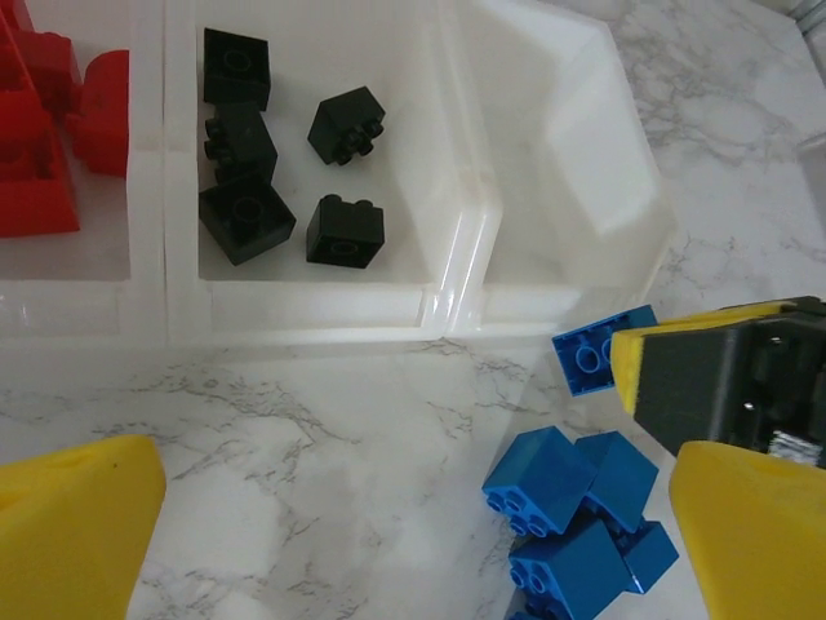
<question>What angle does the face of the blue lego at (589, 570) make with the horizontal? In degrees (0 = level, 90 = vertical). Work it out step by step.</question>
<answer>Normal (right, down, forward): x=0.39, y=-0.33, z=-0.86
Up: x=0.39, y=-0.33, z=-0.86
Result: 0°</answer>
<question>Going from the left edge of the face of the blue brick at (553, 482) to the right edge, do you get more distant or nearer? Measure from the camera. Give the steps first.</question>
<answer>Normal (right, down, forward): x=0.37, y=-0.36, z=-0.86
Result: more distant</answer>
